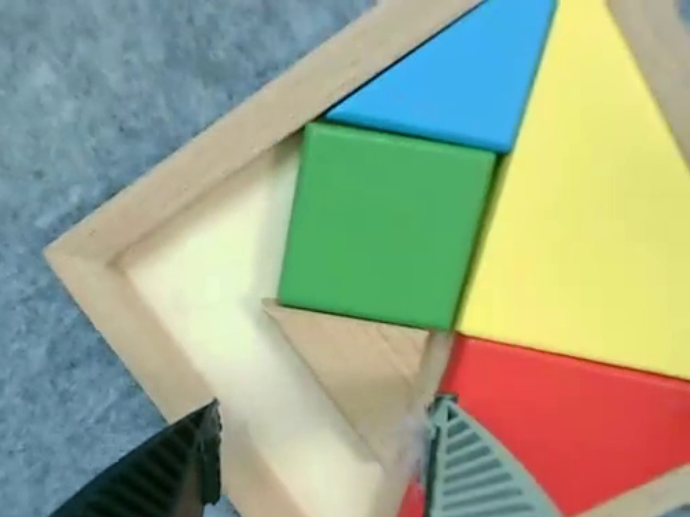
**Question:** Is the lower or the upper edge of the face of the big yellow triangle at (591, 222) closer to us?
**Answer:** Upper

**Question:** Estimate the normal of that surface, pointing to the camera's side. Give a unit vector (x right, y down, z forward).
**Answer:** x=0.07, y=0.17, z=-0.98

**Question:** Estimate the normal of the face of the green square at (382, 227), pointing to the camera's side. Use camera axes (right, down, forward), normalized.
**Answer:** x=0.04, y=0.18, z=-0.98

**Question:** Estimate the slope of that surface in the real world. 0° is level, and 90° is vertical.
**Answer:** 1°

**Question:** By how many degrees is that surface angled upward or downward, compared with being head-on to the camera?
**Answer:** 8° down

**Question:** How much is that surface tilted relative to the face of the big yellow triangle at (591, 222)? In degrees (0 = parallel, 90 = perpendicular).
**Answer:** 1°

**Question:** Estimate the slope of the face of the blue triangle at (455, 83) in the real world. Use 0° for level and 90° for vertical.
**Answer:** 0°

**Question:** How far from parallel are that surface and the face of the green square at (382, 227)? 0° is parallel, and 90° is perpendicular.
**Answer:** 1°

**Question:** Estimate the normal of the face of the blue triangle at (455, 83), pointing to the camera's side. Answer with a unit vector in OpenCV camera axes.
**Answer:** x=0.05, y=0.17, z=-0.98

